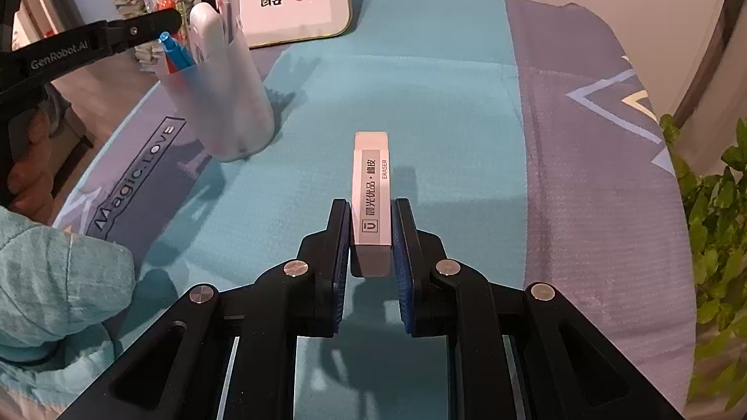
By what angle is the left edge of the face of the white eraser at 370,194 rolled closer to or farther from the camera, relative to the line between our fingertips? farther from the camera by 2 degrees
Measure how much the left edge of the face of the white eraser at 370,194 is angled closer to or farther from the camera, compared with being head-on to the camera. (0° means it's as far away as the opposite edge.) farther from the camera by 1 degree
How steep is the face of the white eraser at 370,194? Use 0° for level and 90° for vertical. 7 degrees
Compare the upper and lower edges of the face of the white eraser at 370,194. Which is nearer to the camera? the lower edge
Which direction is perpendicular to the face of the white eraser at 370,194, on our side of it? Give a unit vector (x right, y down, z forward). (-0.01, -0.40, -0.92)
